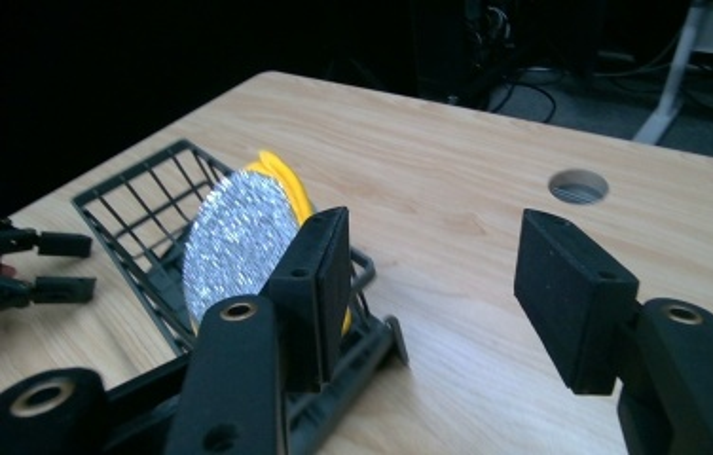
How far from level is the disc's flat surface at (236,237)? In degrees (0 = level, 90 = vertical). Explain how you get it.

Normal (right, down, forward): x=-0.64, y=-0.07, z=-0.77
Up: x=-0.24, y=-0.71, z=-0.66
Result: 44 degrees

